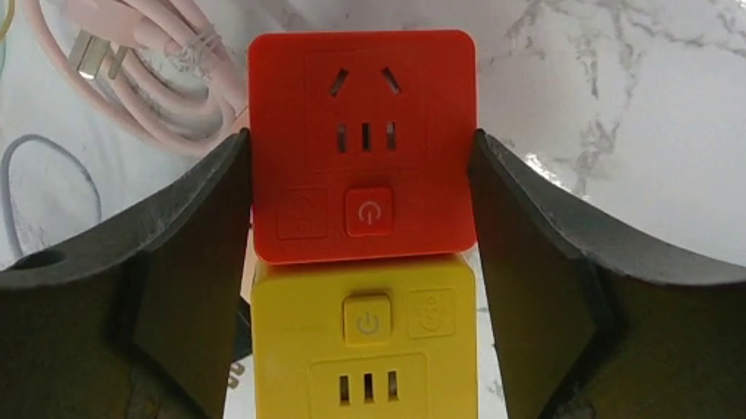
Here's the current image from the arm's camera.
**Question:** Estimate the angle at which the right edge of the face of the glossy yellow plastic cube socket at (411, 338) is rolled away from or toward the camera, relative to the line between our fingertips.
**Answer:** 5° away

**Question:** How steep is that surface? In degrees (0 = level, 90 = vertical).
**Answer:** 29°

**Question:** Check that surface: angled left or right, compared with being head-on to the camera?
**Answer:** right

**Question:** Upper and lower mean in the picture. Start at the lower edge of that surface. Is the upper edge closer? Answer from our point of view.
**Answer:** yes

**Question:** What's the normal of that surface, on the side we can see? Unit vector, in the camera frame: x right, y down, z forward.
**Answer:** x=0.10, y=0.27, z=-0.96

